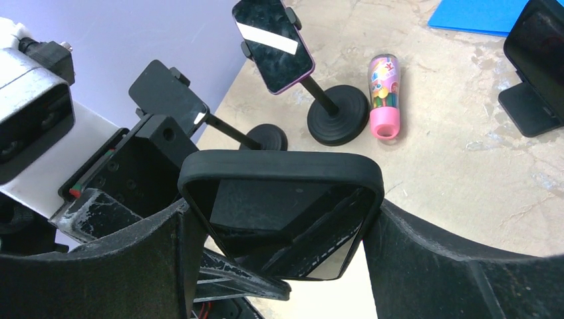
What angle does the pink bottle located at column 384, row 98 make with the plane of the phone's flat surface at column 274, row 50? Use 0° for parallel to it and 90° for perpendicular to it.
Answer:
19 deg
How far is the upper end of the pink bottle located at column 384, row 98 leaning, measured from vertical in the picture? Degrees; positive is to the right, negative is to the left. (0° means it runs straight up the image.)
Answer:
-2
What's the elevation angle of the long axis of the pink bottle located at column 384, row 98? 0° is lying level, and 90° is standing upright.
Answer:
3 deg
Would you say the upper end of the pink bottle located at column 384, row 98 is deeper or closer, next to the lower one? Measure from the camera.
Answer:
deeper
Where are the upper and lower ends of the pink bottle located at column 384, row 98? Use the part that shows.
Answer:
column 383, row 54 and column 385, row 139
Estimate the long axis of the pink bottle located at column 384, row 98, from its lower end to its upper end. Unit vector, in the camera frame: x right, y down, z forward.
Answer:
x=0.08, y=-0.95, z=0.29
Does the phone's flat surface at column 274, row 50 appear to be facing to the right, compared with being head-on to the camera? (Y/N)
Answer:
N
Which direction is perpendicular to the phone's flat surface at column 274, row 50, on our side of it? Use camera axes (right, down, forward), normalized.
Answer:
x=-0.39, y=0.02, z=-0.92
